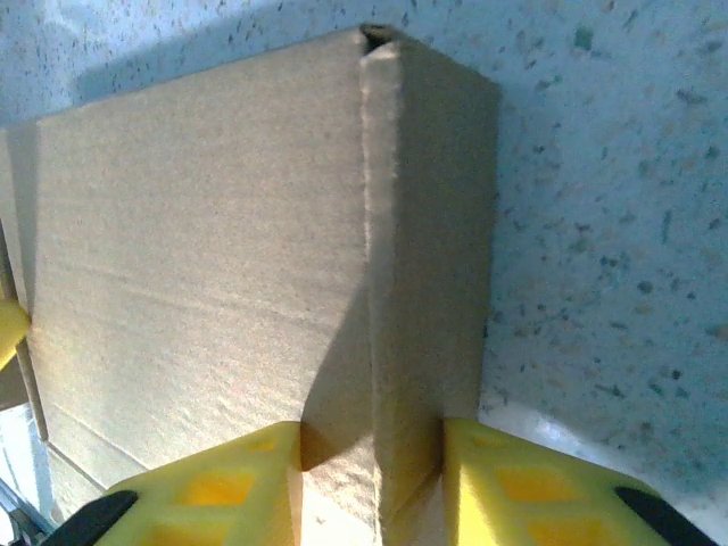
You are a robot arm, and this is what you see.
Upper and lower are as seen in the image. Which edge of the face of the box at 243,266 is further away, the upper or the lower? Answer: lower
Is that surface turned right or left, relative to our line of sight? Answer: left
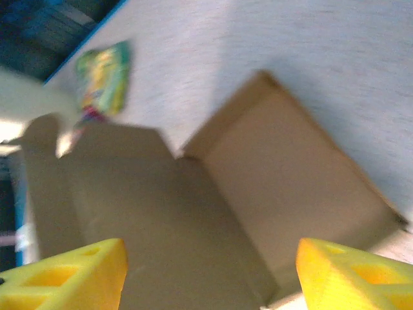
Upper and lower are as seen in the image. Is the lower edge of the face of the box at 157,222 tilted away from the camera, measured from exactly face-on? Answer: no
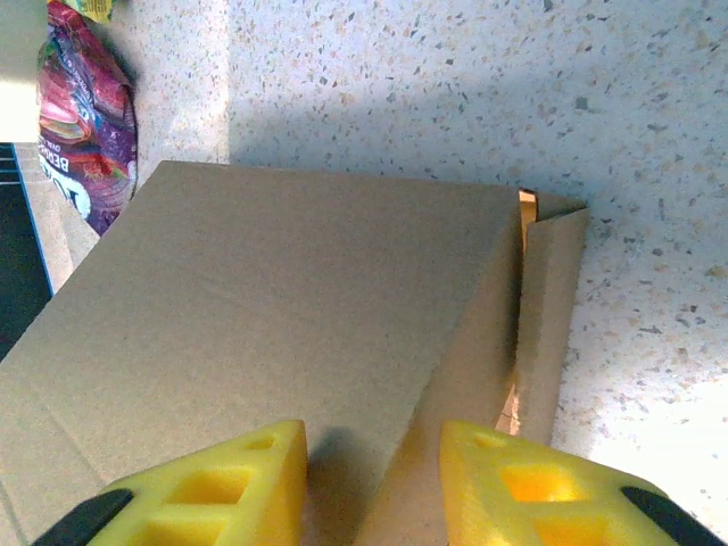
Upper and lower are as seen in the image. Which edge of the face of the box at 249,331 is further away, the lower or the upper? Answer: upper
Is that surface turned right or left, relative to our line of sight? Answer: left
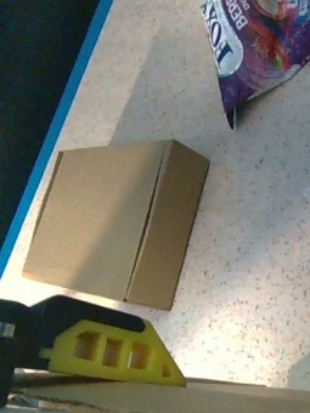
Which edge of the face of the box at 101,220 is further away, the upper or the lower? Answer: upper
